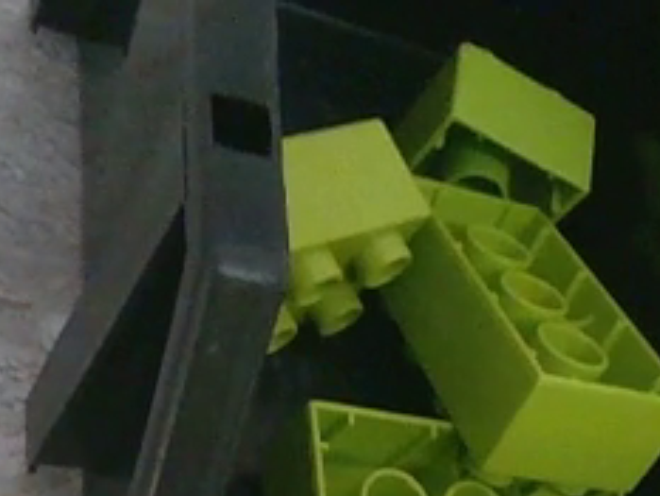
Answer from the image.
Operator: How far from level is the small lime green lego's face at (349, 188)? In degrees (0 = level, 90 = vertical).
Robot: 5 deg.
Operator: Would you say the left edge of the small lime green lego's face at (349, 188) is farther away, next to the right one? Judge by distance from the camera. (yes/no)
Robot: No.
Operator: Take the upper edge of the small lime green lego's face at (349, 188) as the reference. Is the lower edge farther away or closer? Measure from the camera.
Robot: Closer.
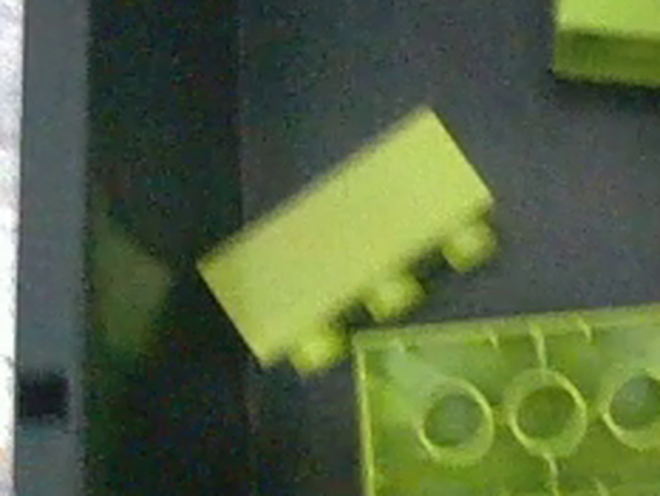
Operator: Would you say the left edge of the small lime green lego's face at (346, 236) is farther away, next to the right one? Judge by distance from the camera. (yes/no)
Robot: Yes.
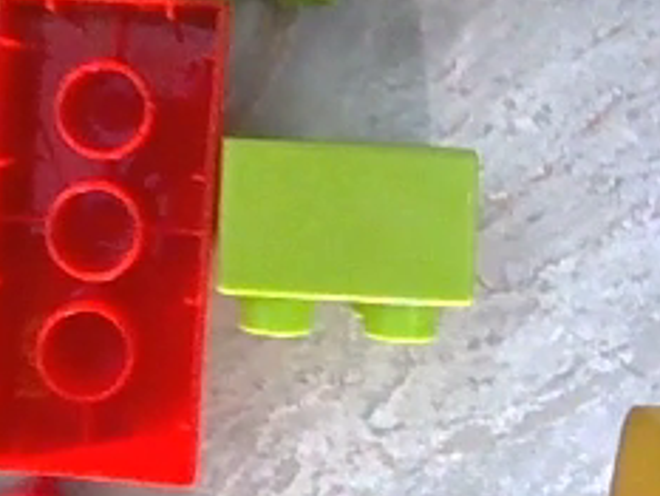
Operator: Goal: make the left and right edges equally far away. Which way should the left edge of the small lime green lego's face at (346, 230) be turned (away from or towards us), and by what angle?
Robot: Turn it away from us by 5 deg.
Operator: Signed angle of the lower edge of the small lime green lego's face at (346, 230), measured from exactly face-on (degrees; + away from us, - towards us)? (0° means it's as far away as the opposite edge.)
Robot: 5
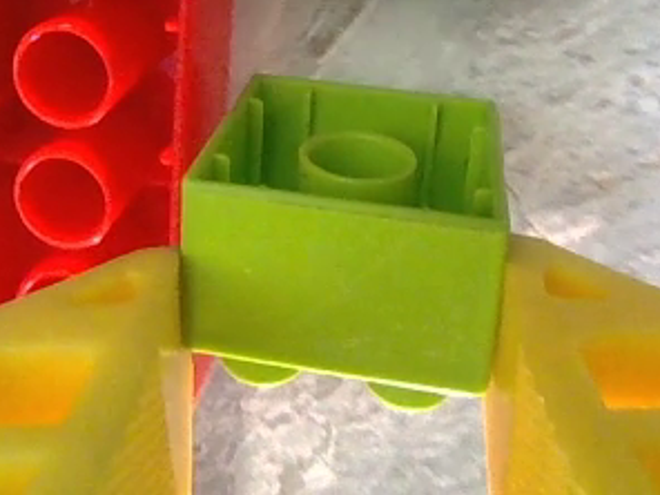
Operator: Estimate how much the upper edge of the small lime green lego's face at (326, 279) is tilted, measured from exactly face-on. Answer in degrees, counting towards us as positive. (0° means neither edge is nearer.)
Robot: 28
